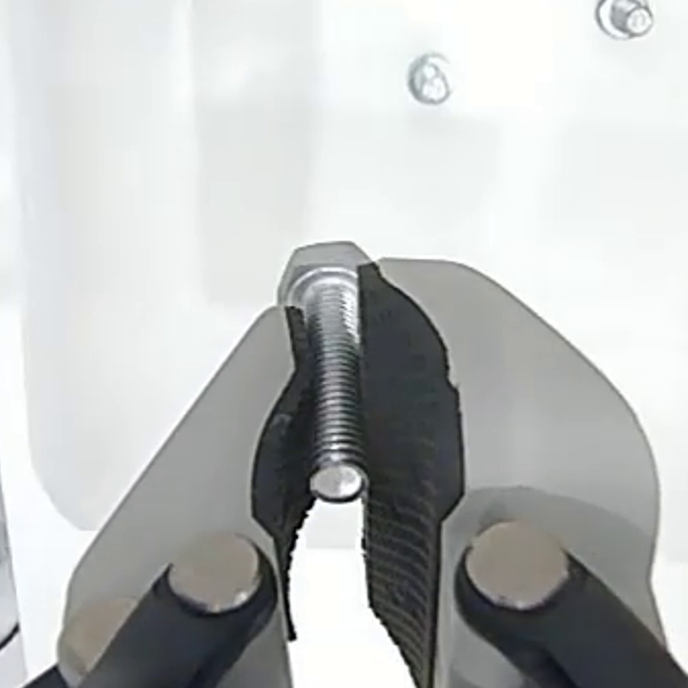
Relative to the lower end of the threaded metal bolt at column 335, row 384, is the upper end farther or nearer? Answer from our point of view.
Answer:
Farther
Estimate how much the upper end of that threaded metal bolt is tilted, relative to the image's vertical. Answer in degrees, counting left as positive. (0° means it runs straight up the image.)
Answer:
4
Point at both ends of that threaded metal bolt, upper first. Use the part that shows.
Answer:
column 327, row 267 and column 343, row 501
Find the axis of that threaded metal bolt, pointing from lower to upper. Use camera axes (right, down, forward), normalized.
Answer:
[-0.07, -0.98, 0.19]
